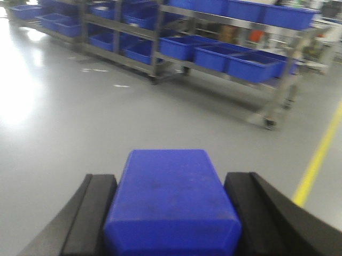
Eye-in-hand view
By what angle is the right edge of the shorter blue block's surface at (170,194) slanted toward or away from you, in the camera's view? Away from me by 4 degrees
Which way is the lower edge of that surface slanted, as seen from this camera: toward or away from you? Toward me
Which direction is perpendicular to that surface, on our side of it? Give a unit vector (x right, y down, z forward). [0.05, -0.91, -0.42]
